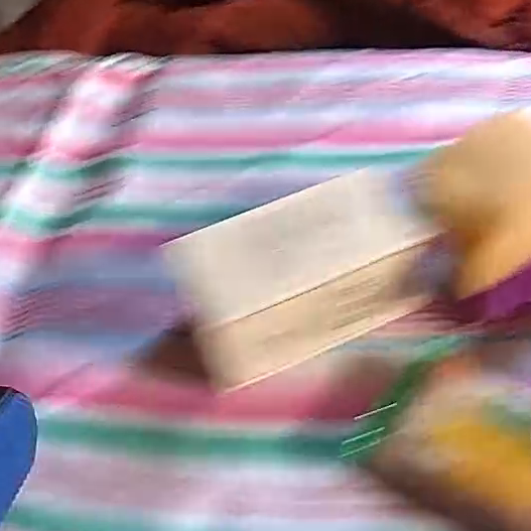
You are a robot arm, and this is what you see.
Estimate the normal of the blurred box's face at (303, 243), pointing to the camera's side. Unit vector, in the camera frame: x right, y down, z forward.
(-0.11, -0.64, -0.76)
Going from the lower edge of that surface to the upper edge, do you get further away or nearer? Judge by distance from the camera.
further away
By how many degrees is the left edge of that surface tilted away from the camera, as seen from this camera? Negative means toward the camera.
5
